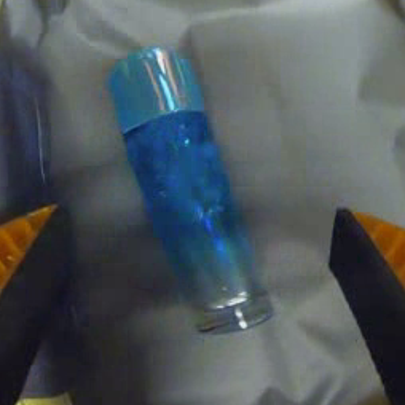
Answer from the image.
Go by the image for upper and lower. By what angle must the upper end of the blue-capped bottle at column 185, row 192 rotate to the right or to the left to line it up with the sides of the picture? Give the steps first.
Ends: upper column 137, row 51; lower column 238, row 330
Result: turn it right by 20°

